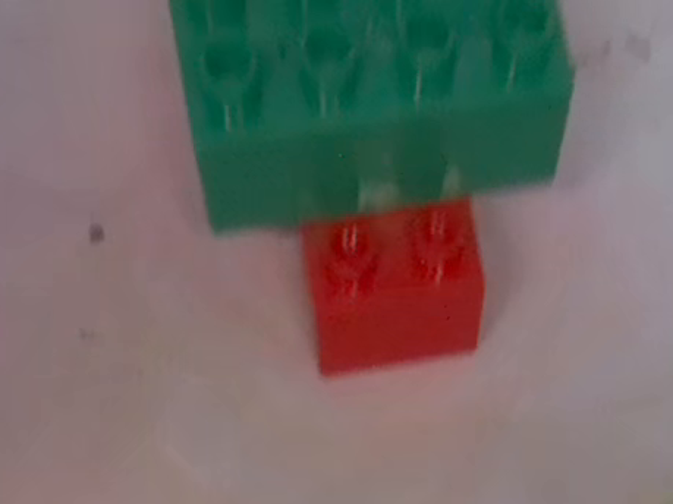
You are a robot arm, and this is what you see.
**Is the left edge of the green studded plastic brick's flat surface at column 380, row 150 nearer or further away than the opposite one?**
nearer

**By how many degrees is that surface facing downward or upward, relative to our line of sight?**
down by 41°

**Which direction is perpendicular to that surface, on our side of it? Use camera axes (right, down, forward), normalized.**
(0.17, 0.70, -0.70)

